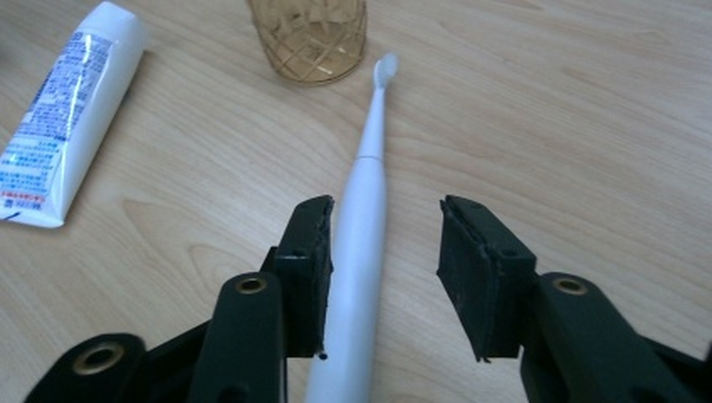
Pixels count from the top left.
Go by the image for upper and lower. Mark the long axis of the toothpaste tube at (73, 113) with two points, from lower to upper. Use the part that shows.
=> (19, 223) and (124, 9)
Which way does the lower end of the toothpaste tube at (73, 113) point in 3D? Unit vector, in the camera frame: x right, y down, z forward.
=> [-0.18, 0.94, -0.30]
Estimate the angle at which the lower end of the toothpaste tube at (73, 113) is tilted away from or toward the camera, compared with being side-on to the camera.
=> 19° toward the camera
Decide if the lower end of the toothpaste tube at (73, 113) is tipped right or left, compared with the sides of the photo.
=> left
